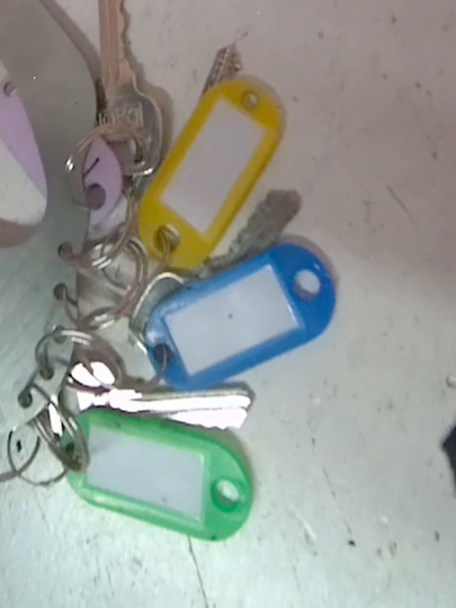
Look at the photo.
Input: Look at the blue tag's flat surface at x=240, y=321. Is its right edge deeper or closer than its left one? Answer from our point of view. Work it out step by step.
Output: Normal (right, down, forward): (-0.20, 0.21, -0.96)
Result: closer
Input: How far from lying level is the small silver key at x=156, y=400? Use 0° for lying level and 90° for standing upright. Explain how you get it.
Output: Ends: left x=63, y=382; right x=251, y=419
Axis, right to left (right, down, forward): (-0.97, -0.09, 0.21)
Up: (-0.23, 0.14, -0.96)
Result: 0°
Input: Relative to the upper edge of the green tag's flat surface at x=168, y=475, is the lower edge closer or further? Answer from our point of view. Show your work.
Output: Normal (right, down, forward): (-0.24, 0.15, -0.96)
Result: further
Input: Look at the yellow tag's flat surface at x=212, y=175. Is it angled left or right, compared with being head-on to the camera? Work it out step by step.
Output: Normal (right, down, forward): (-0.21, 0.14, -0.97)
Result: left
